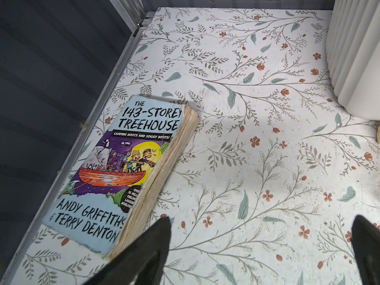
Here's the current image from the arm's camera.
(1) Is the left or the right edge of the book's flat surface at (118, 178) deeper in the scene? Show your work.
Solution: Normal (right, down, forward): (-0.44, -0.42, -0.79)
Result: The left edge
